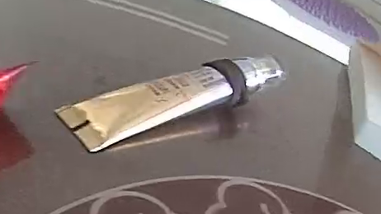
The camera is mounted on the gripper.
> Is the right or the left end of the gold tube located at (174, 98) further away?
the right end
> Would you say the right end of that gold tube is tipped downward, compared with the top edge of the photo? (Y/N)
N
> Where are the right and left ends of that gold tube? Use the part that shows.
(282, 66) and (66, 136)
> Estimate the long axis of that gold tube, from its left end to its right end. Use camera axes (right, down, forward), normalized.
(0.80, -0.30, 0.53)
